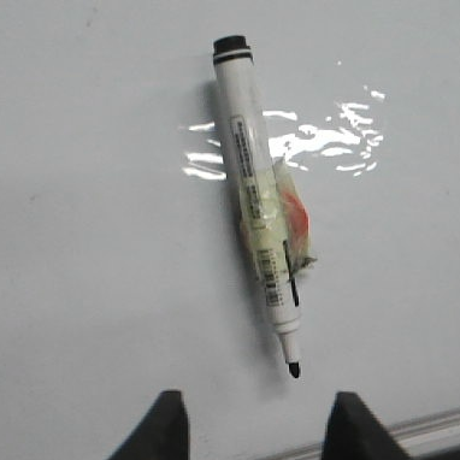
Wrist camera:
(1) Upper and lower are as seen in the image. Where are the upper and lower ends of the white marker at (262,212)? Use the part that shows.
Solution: (225,37) and (297,377)
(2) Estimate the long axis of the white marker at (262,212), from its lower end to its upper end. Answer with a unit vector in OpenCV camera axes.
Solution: x=-0.21, y=-0.97, z=-0.09
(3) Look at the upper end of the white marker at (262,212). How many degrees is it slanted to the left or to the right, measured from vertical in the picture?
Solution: To the left by 12°.
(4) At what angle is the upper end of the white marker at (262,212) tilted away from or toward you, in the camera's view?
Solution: Toward me by 5°.
